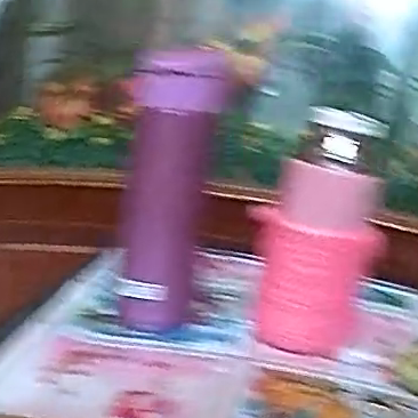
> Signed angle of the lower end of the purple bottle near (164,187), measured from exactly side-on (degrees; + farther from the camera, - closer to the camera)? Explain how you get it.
Ends: lower (151,332); upper (181,45)
Axis, upper to lower (right, down, forward): [-0.10, 0.98, 0.17]
Result: 9
